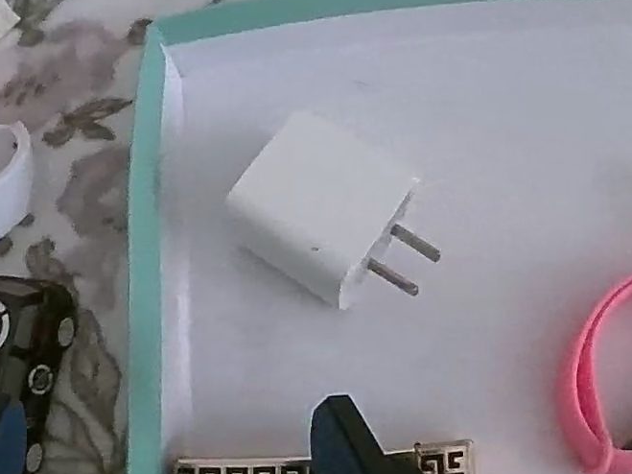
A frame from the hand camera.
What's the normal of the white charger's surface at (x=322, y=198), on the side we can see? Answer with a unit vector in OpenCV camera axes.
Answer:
(-0.03, -0.39, -0.92)
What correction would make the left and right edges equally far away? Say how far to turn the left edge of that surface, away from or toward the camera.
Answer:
Turn it toward the camera by 2°.
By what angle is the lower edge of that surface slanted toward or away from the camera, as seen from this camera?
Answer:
Toward the camera by 27°.
